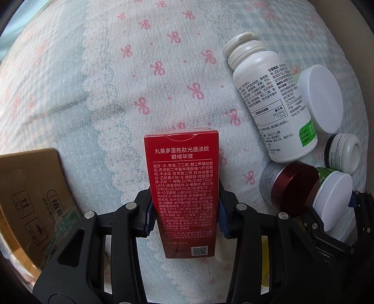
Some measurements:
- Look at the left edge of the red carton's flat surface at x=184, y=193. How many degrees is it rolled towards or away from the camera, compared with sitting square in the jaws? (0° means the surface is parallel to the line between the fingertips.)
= Away by 1°
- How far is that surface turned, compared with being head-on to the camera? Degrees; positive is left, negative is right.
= 1
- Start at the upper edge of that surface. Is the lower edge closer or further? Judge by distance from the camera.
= Further
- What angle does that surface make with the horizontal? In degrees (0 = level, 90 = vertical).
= 3°
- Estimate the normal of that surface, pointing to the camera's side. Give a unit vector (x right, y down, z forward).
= (0.00, 0.20, -0.98)
